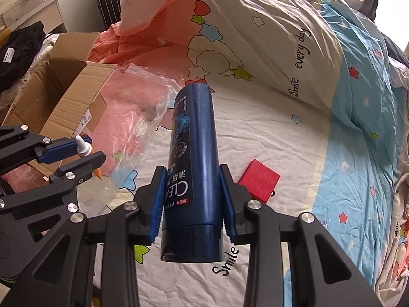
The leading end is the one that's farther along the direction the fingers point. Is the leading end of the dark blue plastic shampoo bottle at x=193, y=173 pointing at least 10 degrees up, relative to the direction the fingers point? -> Yes.
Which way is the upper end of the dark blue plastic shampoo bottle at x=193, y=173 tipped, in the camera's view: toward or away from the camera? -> Away.
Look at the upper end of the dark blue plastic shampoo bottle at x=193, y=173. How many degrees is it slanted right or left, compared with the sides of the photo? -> 0 degrees.
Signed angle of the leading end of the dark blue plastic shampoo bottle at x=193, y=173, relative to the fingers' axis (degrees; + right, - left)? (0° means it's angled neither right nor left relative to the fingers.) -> 0
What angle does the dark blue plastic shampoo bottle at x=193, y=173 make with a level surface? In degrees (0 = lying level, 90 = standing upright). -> 10 degrees.
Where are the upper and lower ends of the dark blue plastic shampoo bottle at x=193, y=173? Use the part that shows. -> x=193, y=83 and x=193, y=262
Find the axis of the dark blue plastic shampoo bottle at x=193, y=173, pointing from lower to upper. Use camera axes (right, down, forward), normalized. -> x=-0.04, y=-0.84, z=0.54
